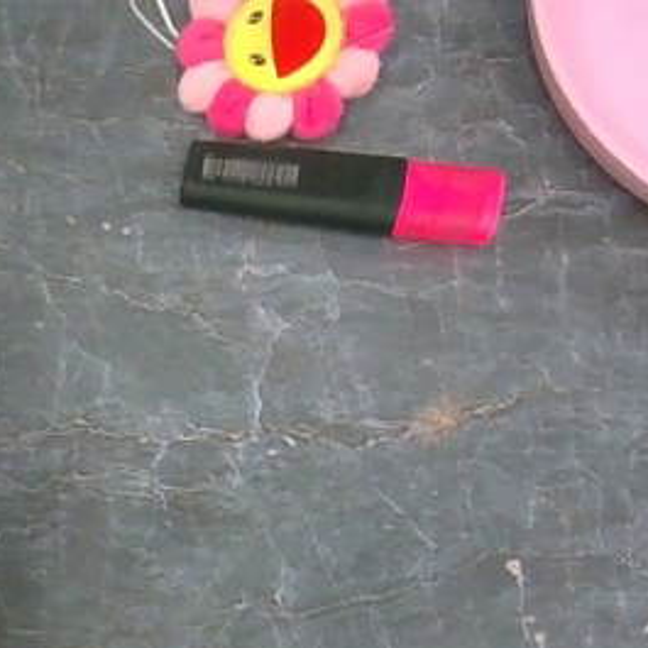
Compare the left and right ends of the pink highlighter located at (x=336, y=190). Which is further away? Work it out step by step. Ends: right (x=503, y=211); left (x=184, y=171)
Axis, left to right (right, down, forward): x=0.97, y=0.20, z=0.16
Result: Right
